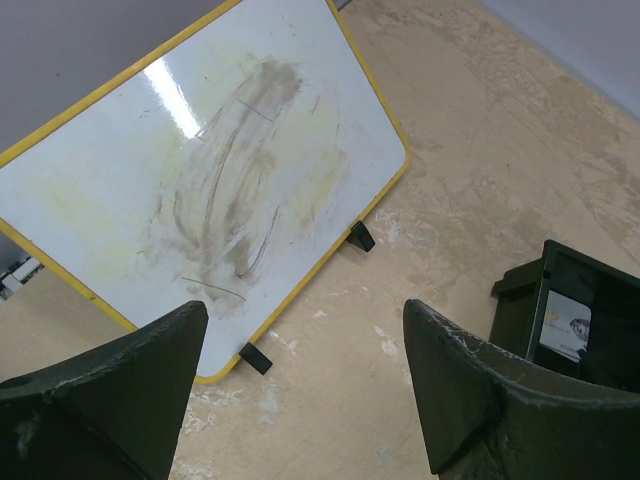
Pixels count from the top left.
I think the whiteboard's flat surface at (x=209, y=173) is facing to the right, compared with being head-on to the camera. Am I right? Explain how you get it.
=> Normal (right, down, forward): (0.56, 0.11, -0.82)
Result: yep
